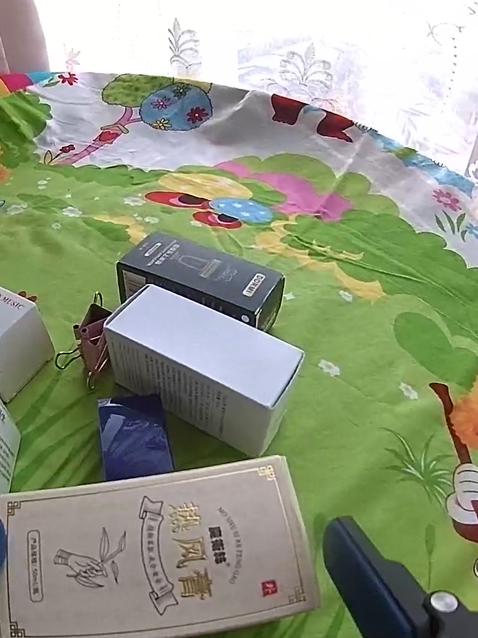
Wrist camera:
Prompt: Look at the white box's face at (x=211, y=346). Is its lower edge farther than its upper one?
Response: no

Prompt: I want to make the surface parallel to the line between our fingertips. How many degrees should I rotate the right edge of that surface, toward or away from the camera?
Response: turn it away from the camera by 4 degrees

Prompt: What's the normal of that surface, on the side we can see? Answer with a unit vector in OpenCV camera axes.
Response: x=0.07, y=-0.72, z=-0.69

